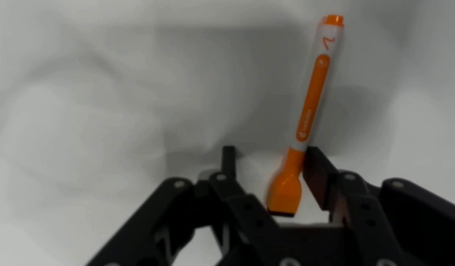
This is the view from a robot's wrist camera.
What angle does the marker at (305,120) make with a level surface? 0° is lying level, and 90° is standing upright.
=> 5 degrees
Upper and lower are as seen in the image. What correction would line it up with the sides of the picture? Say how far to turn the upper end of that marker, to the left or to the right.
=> Turn it left by 16 degrees
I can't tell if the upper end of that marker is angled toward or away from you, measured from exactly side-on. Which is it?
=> Toward
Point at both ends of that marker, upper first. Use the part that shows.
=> (335,15) and (278,216)
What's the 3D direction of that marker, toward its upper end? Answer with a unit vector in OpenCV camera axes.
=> x=0.20, y=-0.95, z=-0.25
